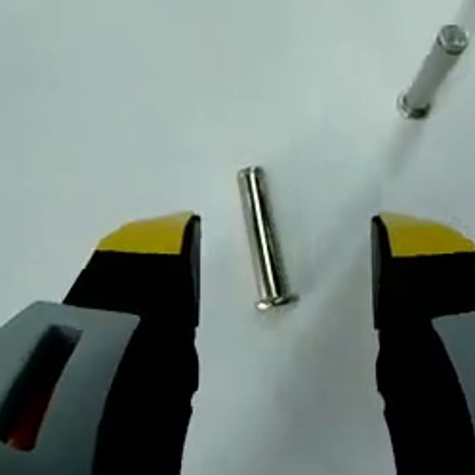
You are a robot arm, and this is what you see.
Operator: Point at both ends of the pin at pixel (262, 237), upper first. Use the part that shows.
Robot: (249, 166) and (276, 308)
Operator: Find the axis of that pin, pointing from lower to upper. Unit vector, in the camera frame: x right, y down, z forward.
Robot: x=-0.15, y=-0.98, z=0.14
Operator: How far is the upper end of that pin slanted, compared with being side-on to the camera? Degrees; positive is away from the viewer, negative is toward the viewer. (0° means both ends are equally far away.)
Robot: 7
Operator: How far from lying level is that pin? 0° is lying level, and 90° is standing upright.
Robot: 1°
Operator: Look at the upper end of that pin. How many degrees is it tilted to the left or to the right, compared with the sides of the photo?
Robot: left by 11°
